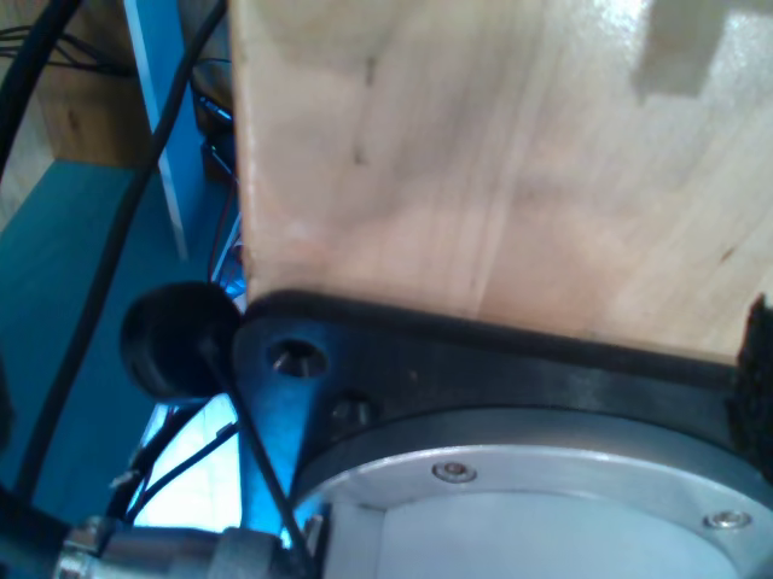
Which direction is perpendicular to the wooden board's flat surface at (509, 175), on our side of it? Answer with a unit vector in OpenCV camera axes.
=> x=-0.13, y=0.70, z=-0.71
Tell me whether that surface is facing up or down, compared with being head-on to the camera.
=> down
